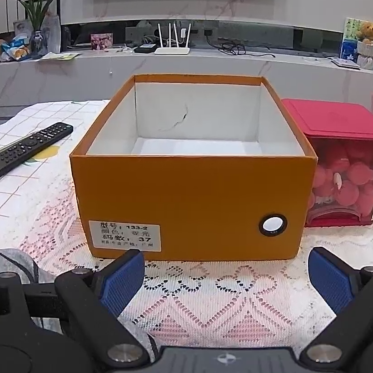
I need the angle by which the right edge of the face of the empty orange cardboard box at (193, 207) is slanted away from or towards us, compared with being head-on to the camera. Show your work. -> Normal (right, down, forward): [-0.02, 0.54, -0.84]
Result: 0 degrees
